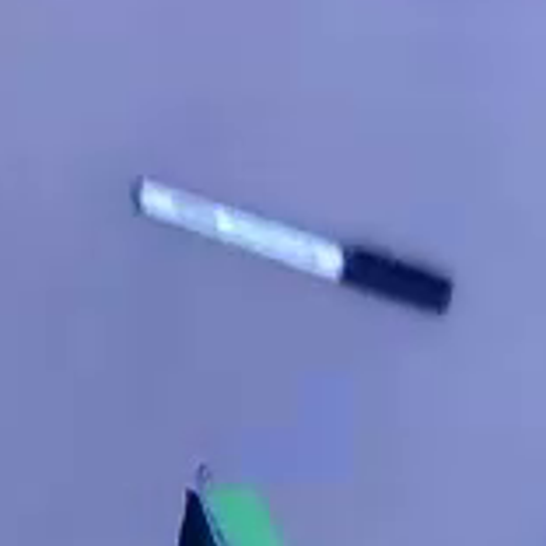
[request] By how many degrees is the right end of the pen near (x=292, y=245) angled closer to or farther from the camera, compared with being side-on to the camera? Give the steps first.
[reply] Ends: right (x=450, y=296); left (x=133, y=196)
Axis, left to right (right, down, forward): (0.95, 0.30, 0.09)
Result: Farther by 6 degrees.
